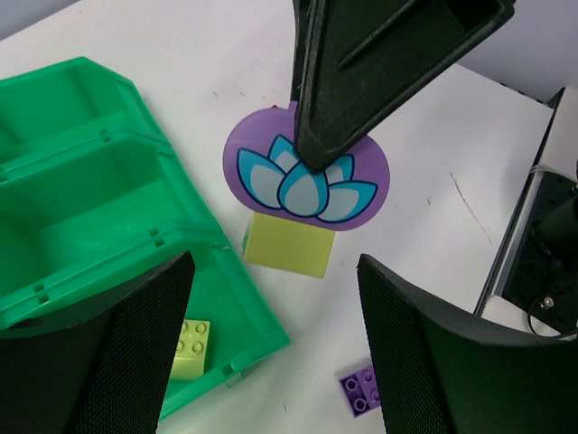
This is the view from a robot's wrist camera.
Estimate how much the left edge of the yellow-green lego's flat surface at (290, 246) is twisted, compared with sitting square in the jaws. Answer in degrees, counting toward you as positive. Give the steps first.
Normal (right, down, forward): (0.06, 0.13, -0.99)
Line between the fingertips: (1.00, 0.01, 0.00)
Result: 4
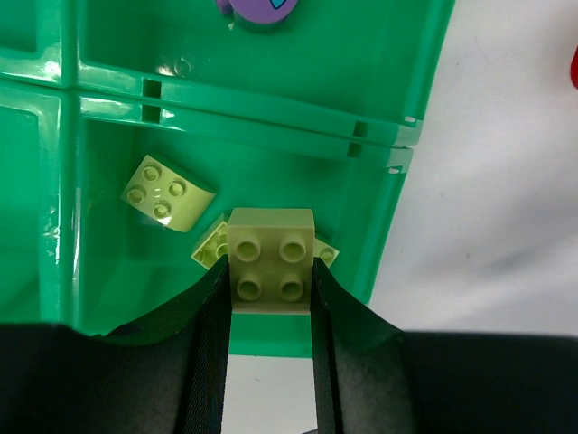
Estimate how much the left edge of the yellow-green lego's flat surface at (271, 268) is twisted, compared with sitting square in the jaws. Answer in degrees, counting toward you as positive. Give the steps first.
Normal (right, down, forward): (0.05, 0.30, -0.95)
Line between the fingertips: (1.00, 0.01, 0.00)
Result: 3
